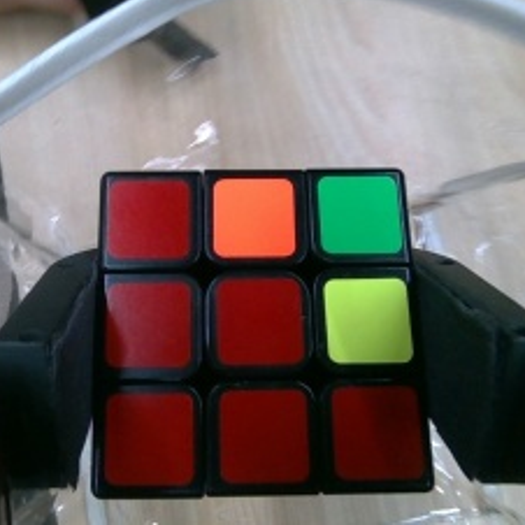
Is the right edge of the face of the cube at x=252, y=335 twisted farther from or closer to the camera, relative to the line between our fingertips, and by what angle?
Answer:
1 degree closer
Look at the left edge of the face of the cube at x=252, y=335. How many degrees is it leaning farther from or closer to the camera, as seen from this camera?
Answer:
4 degrees closer
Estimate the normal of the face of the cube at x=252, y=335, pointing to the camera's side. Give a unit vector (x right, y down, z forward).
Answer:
[0.10, -0.19, -0.98]
